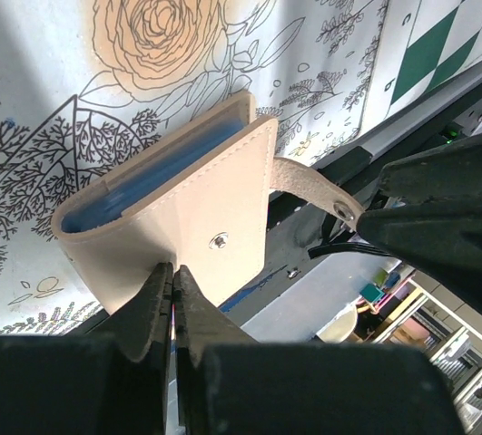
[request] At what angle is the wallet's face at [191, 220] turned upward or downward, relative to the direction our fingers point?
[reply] 0°
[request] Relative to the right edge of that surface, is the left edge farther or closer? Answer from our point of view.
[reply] closer
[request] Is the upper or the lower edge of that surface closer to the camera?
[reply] the upper edge
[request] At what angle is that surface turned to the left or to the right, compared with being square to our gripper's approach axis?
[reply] to the right by 36°
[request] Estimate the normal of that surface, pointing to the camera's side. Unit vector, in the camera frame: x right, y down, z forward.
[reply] (0.66, 0.62, -0.43)
